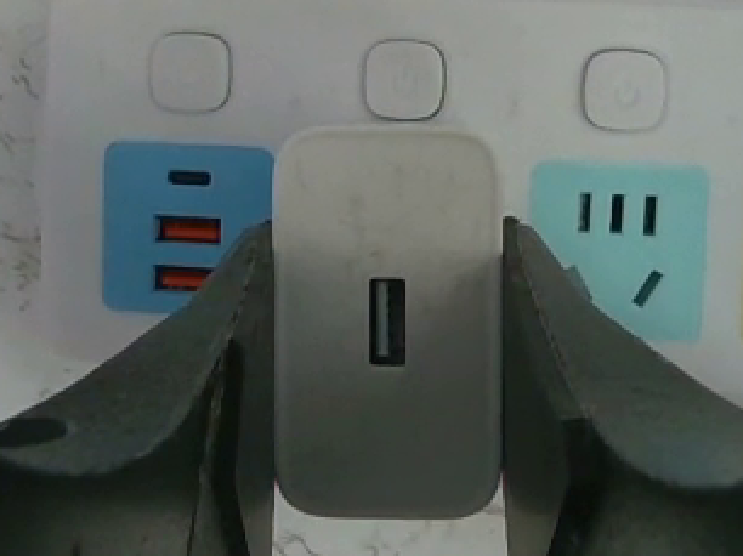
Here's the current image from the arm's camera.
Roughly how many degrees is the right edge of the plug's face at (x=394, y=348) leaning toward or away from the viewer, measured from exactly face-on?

0°

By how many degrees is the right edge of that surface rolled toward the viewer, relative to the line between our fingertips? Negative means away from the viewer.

-2

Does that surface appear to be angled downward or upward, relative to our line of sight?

Down

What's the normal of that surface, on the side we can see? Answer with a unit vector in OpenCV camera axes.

x=-0.02, y=0.09, z=-1.00

